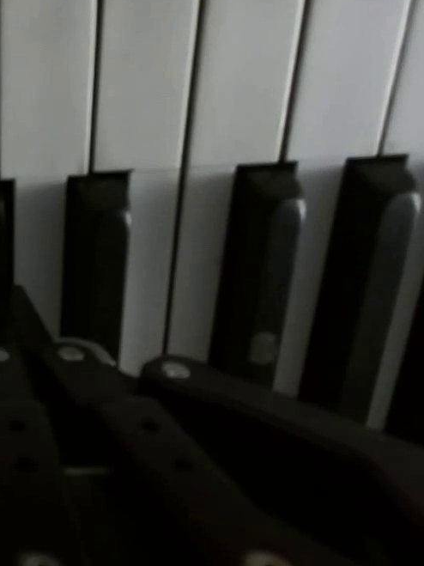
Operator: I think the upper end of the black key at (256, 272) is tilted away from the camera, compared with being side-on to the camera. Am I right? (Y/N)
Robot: N
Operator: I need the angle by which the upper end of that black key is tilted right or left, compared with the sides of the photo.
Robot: 8° right.
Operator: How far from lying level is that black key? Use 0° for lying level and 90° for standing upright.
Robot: 2°.
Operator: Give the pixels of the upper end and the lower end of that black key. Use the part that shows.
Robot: (271, 163) and (241, 380)
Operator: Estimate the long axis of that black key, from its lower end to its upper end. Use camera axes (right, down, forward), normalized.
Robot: [0.10, -0.93, -0.35]
